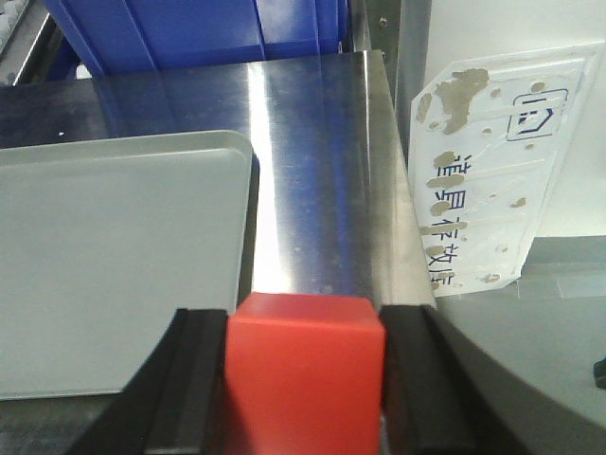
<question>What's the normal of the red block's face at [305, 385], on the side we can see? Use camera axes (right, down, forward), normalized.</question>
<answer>(0.00, 0.08, -1.00)</answer>
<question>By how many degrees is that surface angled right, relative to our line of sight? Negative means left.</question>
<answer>0</answer>
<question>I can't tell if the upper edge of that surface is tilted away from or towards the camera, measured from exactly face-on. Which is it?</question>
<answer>towards</answer>
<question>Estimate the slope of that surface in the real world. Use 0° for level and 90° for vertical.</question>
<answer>46°</answer>
